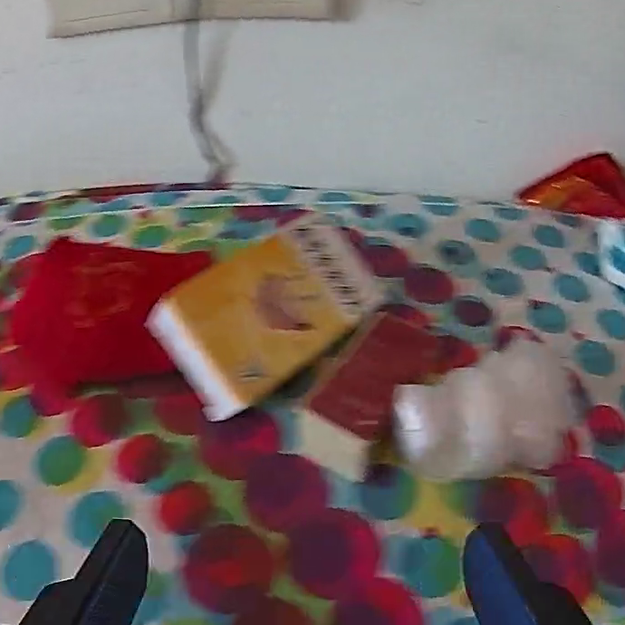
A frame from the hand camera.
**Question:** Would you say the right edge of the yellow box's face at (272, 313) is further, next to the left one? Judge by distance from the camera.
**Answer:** yep

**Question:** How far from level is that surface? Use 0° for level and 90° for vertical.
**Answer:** 35 degrees

